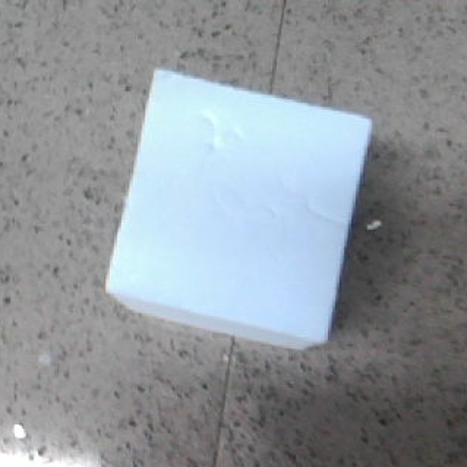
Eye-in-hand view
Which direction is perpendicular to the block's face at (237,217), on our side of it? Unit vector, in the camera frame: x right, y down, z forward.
x=0.03, y=-0.22, z=-0.98
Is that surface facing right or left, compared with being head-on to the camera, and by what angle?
2° right
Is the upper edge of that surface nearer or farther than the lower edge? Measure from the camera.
farther
